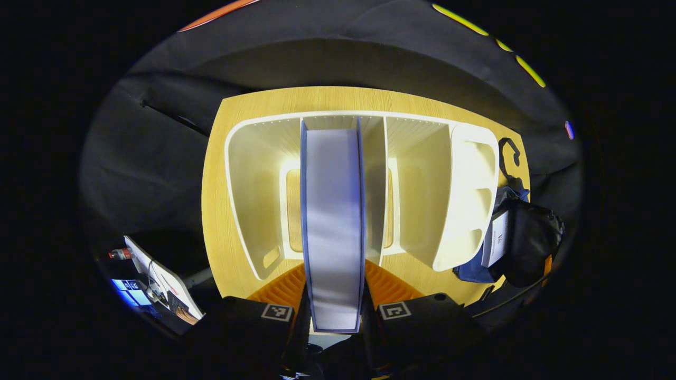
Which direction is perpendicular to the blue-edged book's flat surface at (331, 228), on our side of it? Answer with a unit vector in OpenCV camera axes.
x=0.01, y=-0.10, z=-0.99

